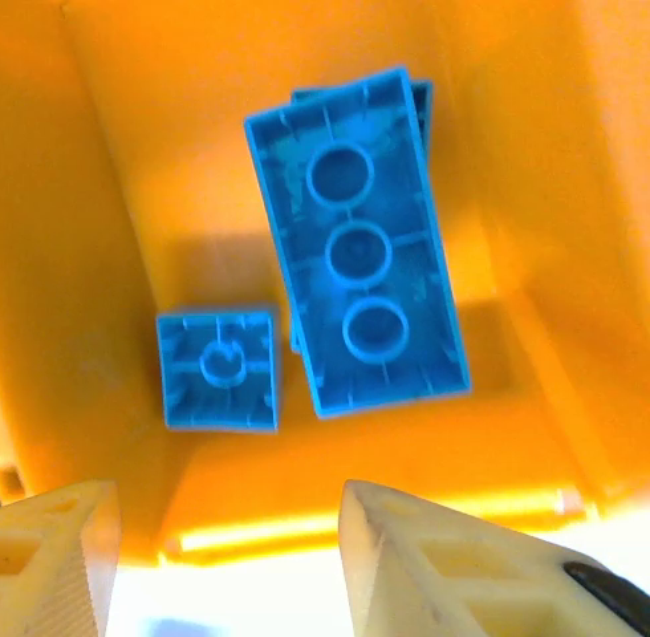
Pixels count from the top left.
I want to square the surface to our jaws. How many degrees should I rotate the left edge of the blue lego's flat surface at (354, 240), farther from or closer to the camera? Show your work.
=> Normal (right, down, forward): (-0.03, 0.19, -0.98)
Line between the fingertips: (0.98, 0.01, 0.18)
Result: Turn it closer to the camera by 12 degrees.
